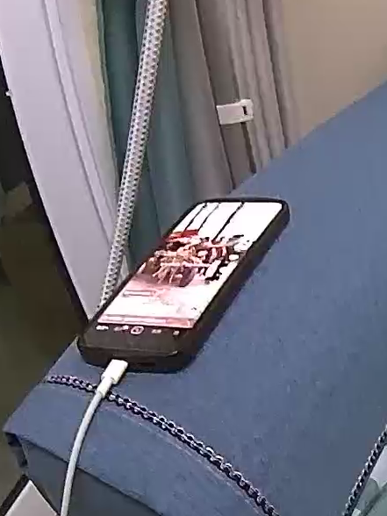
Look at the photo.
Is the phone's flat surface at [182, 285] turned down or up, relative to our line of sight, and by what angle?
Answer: 57° up.
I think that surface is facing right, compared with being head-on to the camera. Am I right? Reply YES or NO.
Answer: NO
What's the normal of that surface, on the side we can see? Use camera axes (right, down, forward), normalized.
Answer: x=-0.24, y=-0.84, z=-0.49
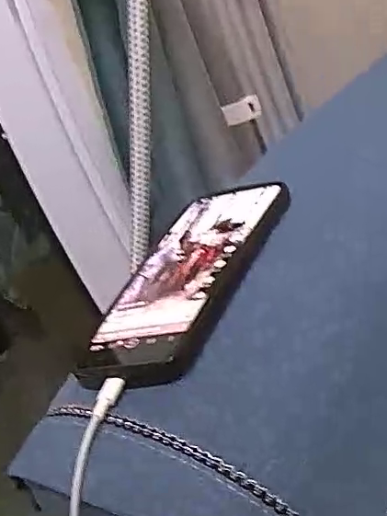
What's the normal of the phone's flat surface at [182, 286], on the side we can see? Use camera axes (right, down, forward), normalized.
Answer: x=-0.39, y=-0.81, z=-0.44
